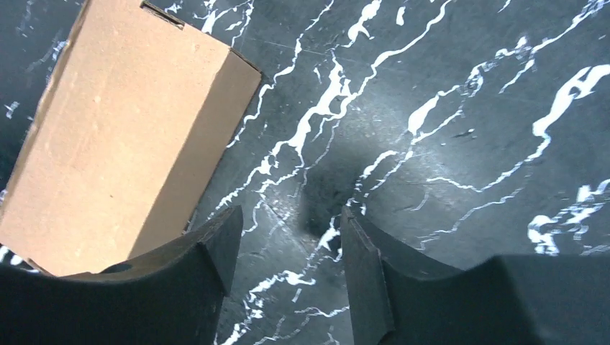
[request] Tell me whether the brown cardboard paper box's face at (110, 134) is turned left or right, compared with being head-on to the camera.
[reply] Left.
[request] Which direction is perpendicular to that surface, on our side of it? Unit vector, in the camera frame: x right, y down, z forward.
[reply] x=-0.18, y=0.05, z=-0.98
